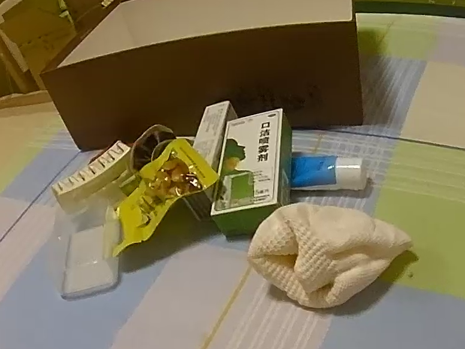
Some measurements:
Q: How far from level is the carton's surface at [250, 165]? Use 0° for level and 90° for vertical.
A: 11 deg.
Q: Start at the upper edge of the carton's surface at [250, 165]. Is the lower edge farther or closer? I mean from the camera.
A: Closer.
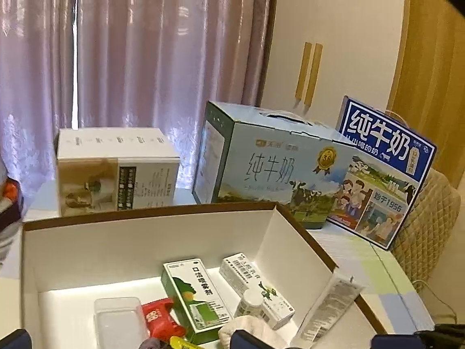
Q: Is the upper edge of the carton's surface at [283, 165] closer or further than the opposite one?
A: Closer.
